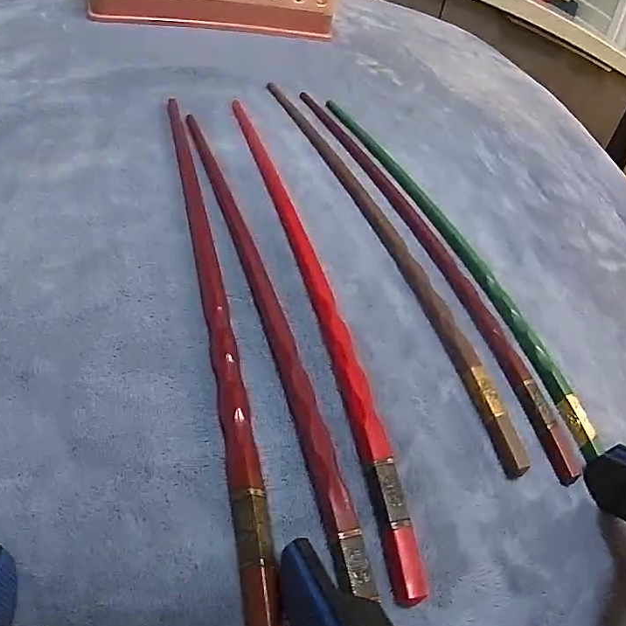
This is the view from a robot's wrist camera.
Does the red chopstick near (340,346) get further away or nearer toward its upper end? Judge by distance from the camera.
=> further away
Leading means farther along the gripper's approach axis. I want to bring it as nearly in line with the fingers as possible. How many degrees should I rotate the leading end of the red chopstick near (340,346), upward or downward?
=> turn it downward by 44 deg
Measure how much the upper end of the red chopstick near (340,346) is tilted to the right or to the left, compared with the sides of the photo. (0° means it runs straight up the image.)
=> to the left by 20 deg
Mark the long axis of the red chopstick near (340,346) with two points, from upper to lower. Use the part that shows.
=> (233,100) and (414,604)
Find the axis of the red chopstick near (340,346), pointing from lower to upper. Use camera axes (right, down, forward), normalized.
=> x=-0.27, y=-0.76, z=0.60
